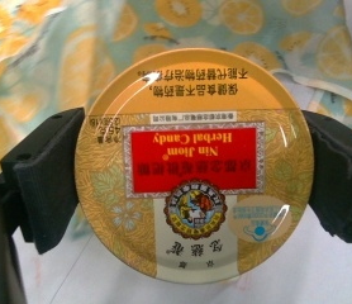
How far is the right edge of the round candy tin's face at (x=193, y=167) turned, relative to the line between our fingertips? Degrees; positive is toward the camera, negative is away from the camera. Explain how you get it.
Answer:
Normal (right, down, forward): x=0.05, y=0.06, z=-1.00
Line between the fingertips: x=1.00, y=0.00, z=0.02
Result: -2
